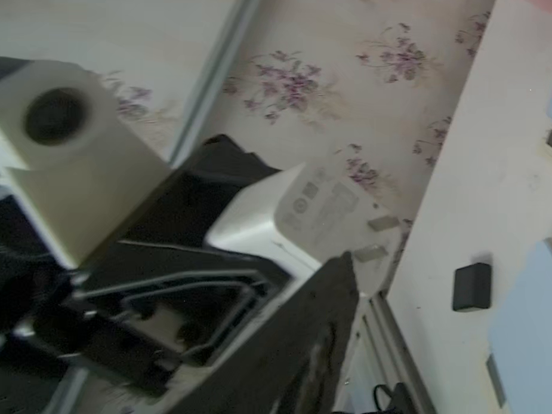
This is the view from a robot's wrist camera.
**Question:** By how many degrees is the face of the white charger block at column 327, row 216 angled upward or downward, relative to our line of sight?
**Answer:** 10° up

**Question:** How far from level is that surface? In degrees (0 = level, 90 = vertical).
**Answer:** 78°

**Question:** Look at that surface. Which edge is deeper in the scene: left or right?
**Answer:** right

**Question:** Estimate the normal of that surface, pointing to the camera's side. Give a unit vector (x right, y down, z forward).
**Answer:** (0.40, -0.16, -0.90)

